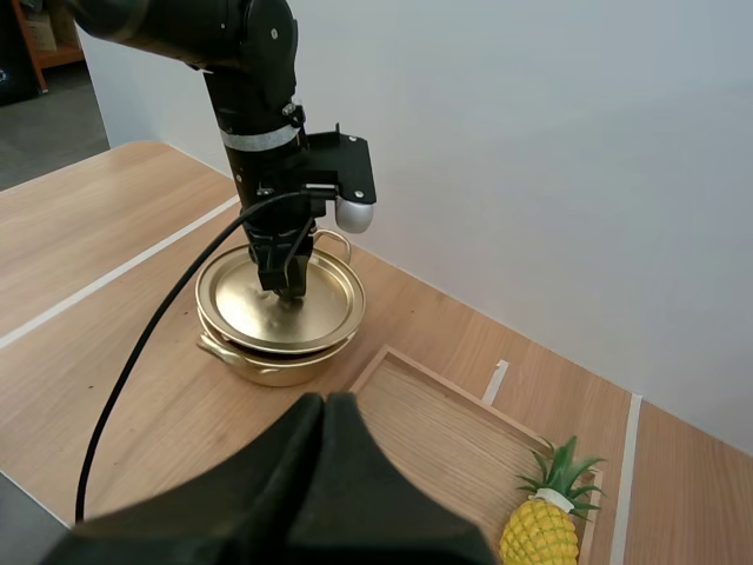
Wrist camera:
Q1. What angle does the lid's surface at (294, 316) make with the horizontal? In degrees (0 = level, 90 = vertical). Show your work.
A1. Normal (right, down, forward): x=0.21, y=-0.73, z=-0.65
Up: x=0.20, y=-0.70, z=-0.69
Result: 3°

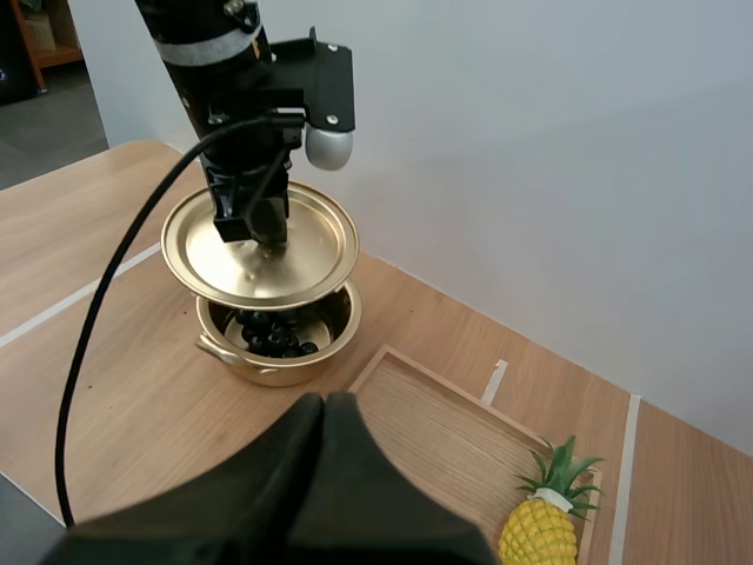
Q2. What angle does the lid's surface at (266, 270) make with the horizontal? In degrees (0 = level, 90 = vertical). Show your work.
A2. Normal (right, down, forward): x=0.23, y=-0.64, z=-0.73
Up: x=0.20, y=-0.70, z=-0.69
Result: 5°

